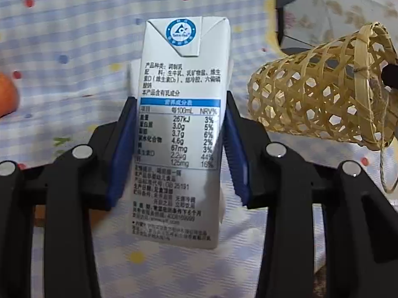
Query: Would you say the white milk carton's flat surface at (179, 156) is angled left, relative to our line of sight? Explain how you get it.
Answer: Normal (right, down, forward): (-0.16, 0.11, -0.98)
Result: Yep
